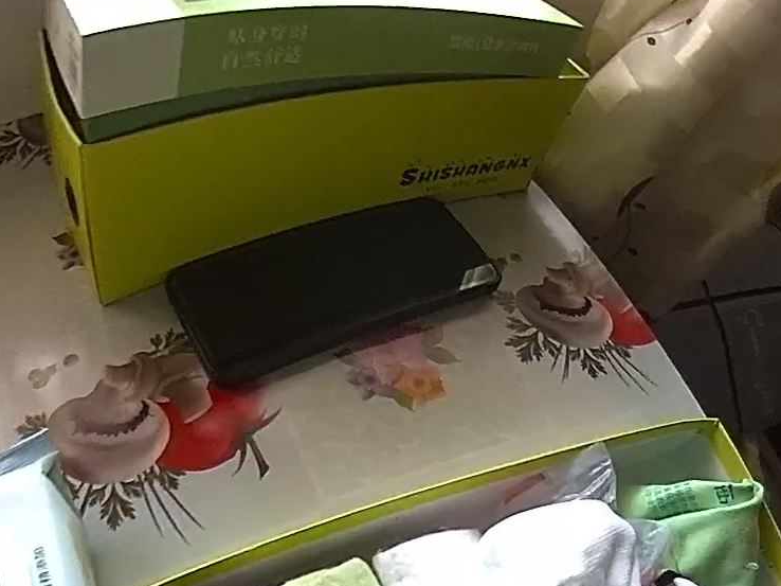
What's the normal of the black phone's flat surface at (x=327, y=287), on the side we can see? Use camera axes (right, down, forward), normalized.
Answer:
[0.21, -0.64, -0.74]
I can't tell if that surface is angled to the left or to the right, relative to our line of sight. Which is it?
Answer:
right
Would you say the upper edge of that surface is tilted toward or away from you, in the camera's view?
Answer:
away
